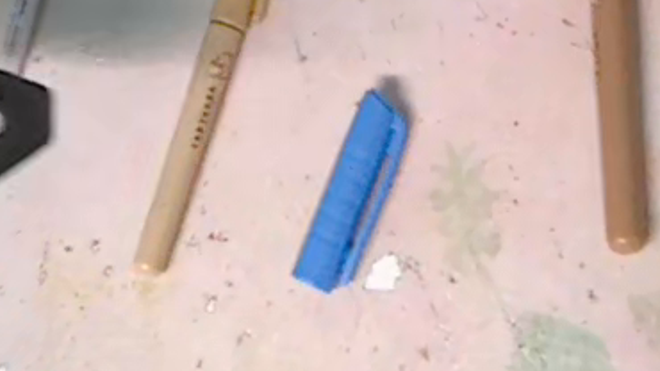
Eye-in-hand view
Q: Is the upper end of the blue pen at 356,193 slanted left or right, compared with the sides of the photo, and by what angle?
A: Right by 21°.
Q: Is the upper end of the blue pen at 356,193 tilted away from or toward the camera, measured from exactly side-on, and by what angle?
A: Away by 3°.
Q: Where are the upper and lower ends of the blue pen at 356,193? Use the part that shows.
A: 392,97 and 318,290
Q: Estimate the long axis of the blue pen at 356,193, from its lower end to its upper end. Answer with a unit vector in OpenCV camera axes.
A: [0.39, -0.92, 0.05]
